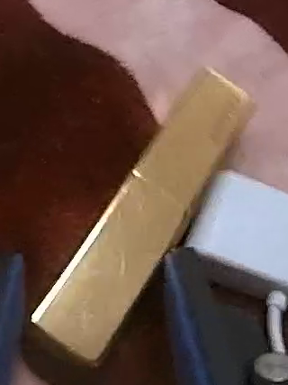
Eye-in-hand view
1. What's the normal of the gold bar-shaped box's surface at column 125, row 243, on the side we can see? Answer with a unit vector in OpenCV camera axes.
x=0.36, y=-0.39, z=-0.85
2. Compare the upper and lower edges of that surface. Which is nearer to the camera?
The lower edge.
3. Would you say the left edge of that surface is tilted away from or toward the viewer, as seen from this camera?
Toward the viewer.
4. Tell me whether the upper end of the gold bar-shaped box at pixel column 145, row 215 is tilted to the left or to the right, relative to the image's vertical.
To the right.
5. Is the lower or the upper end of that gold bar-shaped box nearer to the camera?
The lower end.
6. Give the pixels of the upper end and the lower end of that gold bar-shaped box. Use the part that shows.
column 227, row 79 and column 58, row 348
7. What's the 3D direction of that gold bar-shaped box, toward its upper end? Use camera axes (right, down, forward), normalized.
x=0.46, y=-0.72, z=0.53
